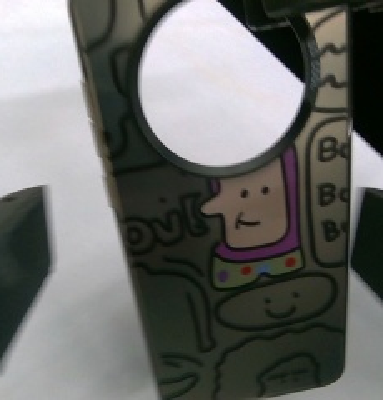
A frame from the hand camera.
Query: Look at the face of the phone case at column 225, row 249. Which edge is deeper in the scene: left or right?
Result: Right
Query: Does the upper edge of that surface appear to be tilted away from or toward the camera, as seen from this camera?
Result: Toward
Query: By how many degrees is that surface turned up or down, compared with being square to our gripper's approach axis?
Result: 2 degrees down
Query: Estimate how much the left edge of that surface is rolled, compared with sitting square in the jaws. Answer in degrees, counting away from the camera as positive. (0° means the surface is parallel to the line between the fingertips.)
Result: -5
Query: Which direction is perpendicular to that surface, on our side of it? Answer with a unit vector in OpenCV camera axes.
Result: x=0.16, y=0.33, z=-0.93
